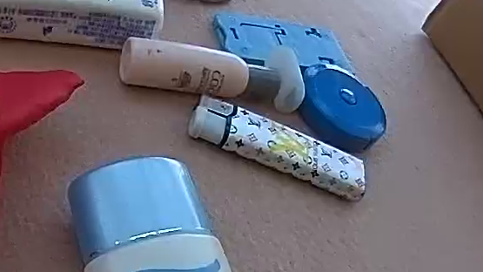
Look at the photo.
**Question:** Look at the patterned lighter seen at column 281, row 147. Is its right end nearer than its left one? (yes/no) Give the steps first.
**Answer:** Ends: right column 367, row 186; left column 193, row 111
Axis, left to right (right, down, forward): (0.91, 0.37, 0.20)
Result: No

